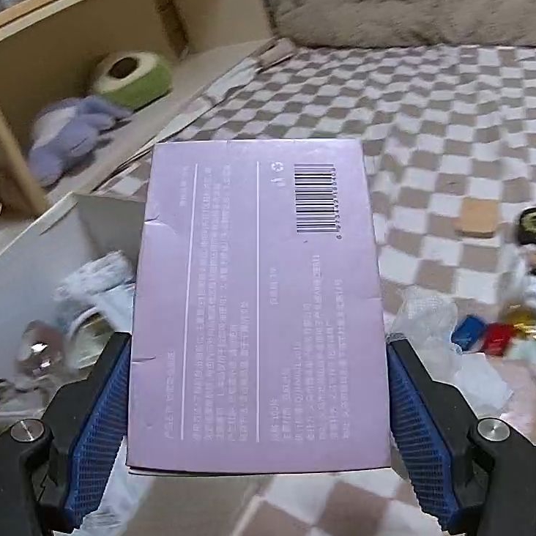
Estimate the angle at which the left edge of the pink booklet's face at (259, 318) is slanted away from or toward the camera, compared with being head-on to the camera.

away by 2 degrees

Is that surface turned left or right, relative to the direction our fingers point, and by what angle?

left by 3 degrees

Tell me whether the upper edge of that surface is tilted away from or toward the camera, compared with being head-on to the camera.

away

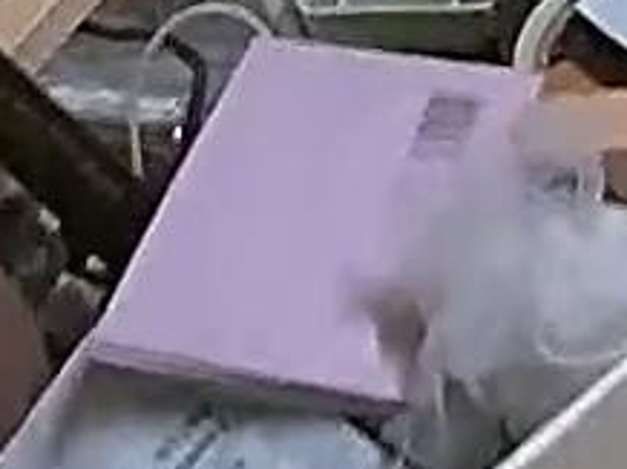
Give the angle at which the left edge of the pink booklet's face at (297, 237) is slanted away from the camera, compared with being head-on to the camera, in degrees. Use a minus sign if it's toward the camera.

8

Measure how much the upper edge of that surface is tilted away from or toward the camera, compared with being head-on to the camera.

away by 47 degrees

